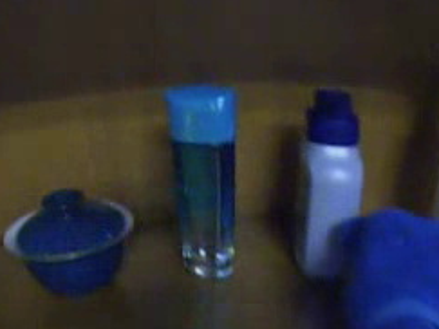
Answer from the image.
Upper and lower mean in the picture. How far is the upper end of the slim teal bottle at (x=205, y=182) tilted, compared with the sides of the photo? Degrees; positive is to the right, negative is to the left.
-3
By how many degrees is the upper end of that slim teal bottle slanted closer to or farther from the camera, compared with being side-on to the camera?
31 deg closer to the camera.
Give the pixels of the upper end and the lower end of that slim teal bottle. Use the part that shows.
(x=199, y=87) and (x=210, y=279)
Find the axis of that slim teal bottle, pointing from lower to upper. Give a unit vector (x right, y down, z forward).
(-0.02, -0.88, -0.47)
